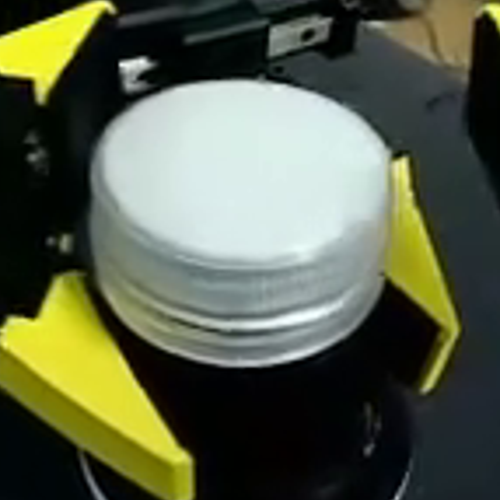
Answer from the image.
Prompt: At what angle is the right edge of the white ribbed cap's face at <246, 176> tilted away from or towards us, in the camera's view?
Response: 1 degree away from us

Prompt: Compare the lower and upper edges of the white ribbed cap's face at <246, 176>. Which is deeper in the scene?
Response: the upper edge

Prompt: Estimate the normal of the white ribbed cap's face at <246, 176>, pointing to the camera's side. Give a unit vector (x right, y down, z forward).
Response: x=0.01, y=-0.51, z=-0.86

